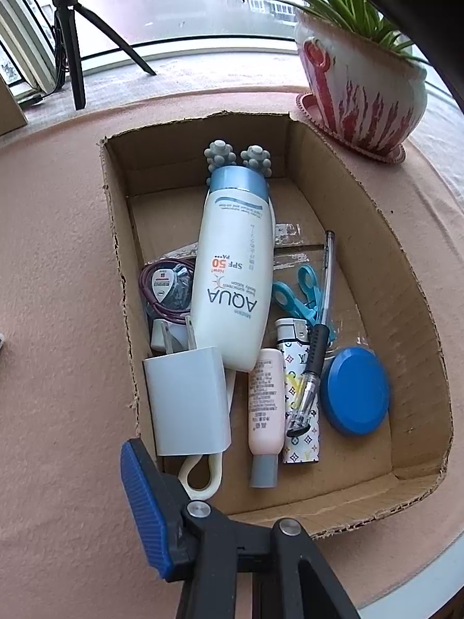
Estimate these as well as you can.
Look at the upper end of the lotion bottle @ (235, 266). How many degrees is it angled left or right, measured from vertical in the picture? right by 4 degrees
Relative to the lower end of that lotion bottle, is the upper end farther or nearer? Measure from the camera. farther
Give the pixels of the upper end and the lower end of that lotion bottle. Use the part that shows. (236, 165) and (221, 367)
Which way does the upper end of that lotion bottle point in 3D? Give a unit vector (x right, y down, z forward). [0.13, -0.88, 0.45]
